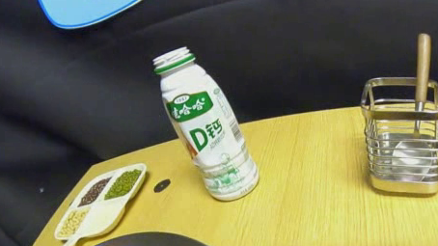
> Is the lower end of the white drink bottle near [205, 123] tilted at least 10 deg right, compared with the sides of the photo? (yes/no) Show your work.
Ends: lower [243, 196]; upper [169, 52]
Result: yes
